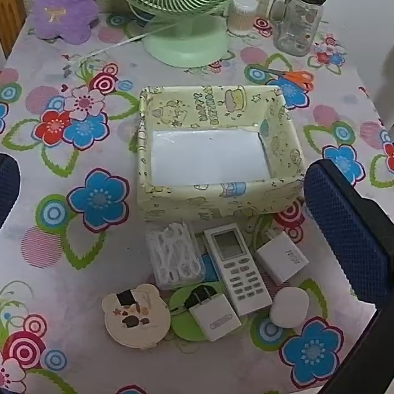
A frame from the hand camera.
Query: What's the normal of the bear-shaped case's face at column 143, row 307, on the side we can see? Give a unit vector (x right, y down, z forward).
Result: x=-0.02, y=-0.42, z=-0.91
